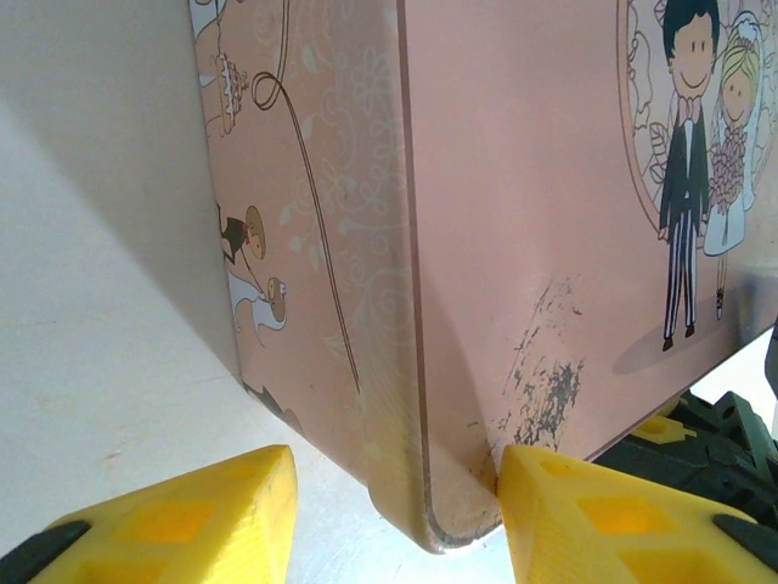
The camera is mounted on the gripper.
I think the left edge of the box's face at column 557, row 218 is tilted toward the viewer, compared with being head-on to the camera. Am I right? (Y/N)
Y
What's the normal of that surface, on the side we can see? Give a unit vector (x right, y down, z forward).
(0.61, 0.13, -0.78)
